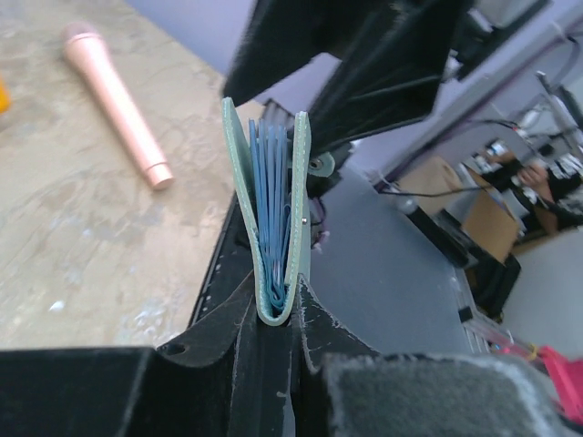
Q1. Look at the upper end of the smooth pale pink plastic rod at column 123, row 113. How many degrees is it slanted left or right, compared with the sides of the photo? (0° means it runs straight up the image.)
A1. Left by 31°.

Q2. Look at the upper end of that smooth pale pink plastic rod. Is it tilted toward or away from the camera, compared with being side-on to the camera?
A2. Away from the camera.

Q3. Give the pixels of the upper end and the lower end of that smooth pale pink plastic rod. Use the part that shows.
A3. column 70, row 23 and column 167, row 186

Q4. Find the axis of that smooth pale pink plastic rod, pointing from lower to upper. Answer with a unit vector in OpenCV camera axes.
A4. (-0.54, -0.83, 0.14)

